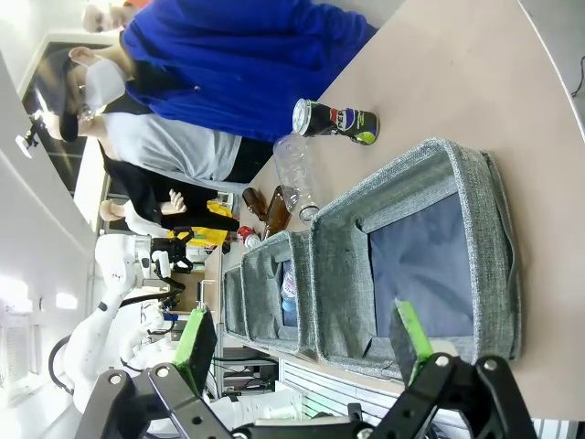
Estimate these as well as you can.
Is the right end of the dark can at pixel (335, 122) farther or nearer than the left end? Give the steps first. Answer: Ends: right (378, 129); left (292, 116)
Axis, left to right (right, down, forward): [0.95, 0.02, 0.32]
Result: Farther.
